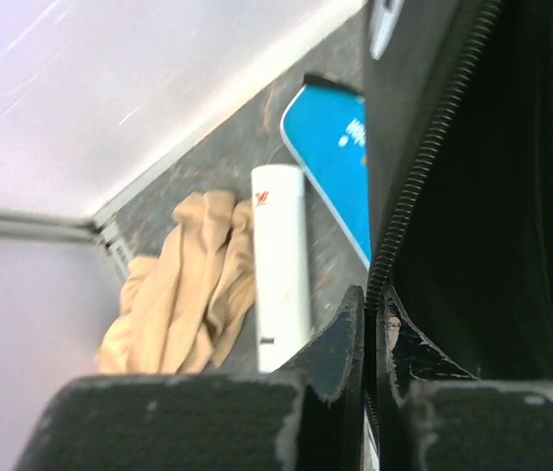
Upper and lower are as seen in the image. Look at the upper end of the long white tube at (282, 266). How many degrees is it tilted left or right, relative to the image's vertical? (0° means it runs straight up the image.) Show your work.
Ends: upper (278, 165); lower (286, 370)
Result: Left by 2°.
